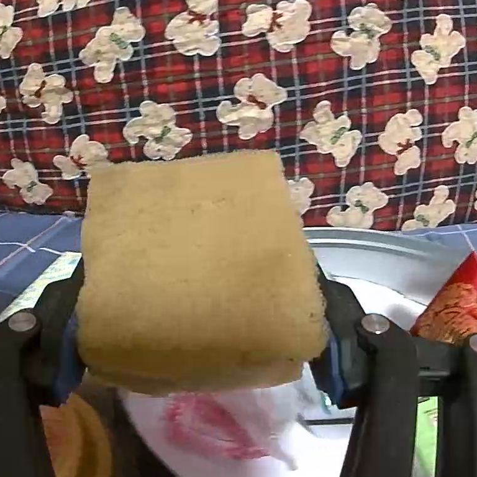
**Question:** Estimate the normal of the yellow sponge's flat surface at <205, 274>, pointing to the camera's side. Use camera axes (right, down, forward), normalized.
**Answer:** (0.00, -0.50, -0.86)

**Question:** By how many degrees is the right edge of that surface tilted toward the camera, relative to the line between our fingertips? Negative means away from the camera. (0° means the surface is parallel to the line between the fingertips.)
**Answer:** 5

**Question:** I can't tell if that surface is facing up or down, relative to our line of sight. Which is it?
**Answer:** Up.

